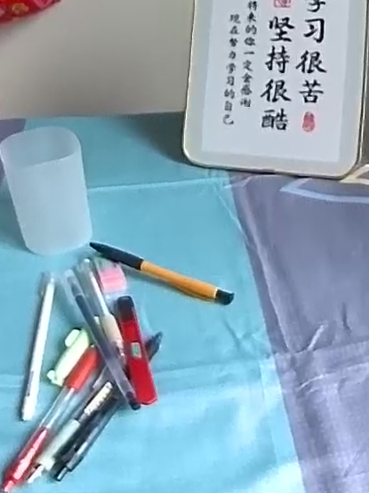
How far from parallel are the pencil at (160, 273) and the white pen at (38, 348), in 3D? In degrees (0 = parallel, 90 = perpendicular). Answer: 59 degrees.
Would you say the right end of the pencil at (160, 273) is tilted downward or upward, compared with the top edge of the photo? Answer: Down.
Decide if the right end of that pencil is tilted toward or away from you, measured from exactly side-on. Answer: Toward.
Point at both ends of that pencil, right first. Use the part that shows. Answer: (232, 301) and (90, 243)
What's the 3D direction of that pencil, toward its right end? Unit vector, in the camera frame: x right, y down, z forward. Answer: [0.89, 0.34, -0.32]
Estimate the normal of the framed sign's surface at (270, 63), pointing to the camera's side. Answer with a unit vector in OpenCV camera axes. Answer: [-0.29, 0.23, -0.93]
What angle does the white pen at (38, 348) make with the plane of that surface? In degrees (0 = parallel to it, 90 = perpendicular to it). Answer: 58 degrees.
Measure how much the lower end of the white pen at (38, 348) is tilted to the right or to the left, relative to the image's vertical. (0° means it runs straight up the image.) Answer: Left by 10 degrees.
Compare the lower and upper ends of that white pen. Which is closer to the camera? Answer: Lower.
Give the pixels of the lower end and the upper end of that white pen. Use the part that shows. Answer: (27, 421) and (51, 274)
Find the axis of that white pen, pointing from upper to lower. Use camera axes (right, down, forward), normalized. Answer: [0.07, 0.62, -0.78]
